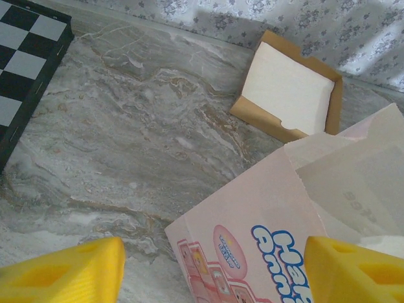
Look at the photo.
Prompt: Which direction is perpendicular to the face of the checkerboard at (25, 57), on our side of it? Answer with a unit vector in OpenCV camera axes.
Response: [0.31, -0.39, -0.87]

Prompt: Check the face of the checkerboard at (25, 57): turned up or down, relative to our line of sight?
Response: up

